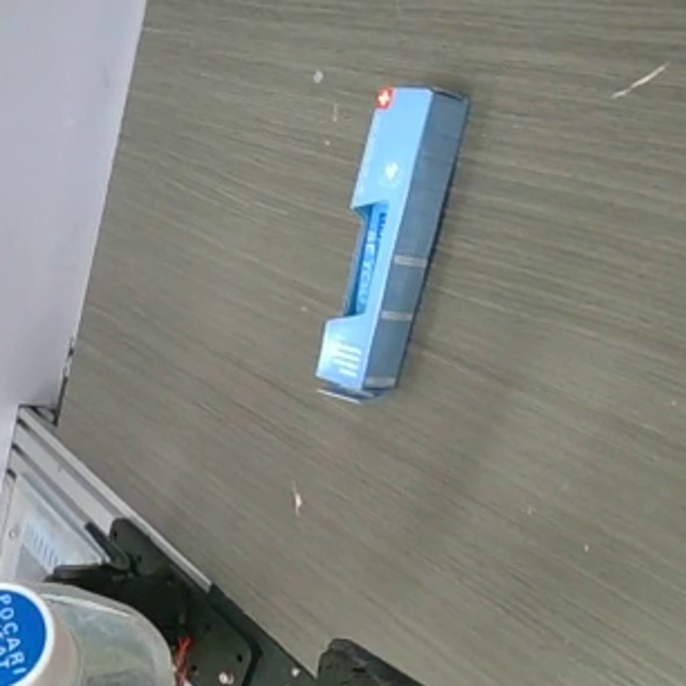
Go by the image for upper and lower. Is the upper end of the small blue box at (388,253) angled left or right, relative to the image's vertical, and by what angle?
right by 15°

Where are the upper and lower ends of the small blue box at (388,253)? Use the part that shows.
(432,89) and (349,399)

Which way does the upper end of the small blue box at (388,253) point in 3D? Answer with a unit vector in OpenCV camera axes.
x=0.23, y=-0.97, z=-0.13

